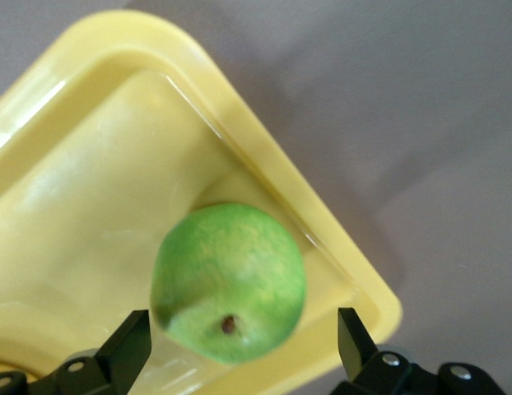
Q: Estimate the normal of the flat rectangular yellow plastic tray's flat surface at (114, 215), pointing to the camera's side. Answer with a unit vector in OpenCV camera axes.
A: x=0.08, y=0.52, z=-0.85
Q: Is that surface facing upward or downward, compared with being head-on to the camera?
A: Down
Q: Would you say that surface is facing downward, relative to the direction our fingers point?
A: Yes
